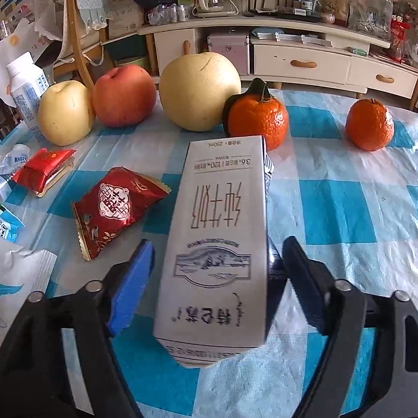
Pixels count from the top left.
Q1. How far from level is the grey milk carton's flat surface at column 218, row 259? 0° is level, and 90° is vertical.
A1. 7 degrees

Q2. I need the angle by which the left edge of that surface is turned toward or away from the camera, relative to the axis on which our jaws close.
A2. away by 12 degrees

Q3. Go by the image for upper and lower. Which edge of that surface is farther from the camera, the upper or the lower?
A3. upper

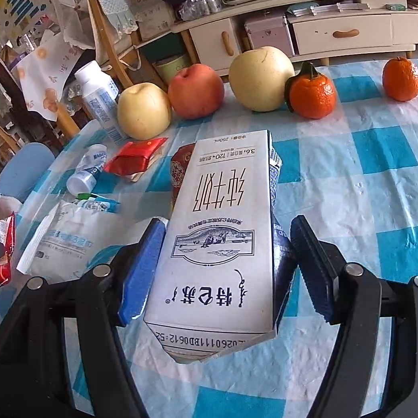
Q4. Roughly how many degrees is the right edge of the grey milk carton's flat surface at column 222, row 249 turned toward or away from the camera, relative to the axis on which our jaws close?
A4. toward by 14 degrees

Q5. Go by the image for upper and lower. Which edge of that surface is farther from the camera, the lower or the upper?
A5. upper

